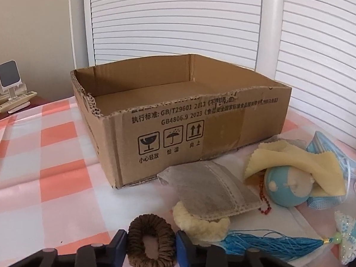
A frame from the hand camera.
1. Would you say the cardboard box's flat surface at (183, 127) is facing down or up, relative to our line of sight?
down
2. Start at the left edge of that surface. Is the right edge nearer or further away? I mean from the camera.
further away
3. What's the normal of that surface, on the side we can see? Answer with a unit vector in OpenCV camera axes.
x=0.52, y=0.45, z=-0.73
